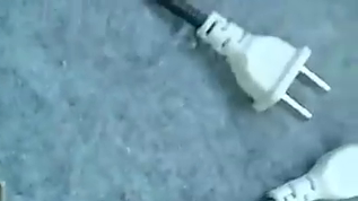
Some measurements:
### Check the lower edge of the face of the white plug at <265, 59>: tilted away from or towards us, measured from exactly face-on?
Towards

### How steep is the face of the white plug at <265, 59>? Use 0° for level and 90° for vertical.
8 degrees

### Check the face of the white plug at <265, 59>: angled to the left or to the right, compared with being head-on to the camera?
Right

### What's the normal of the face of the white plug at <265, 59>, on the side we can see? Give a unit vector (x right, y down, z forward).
[0.24, -0.32, -0.92]

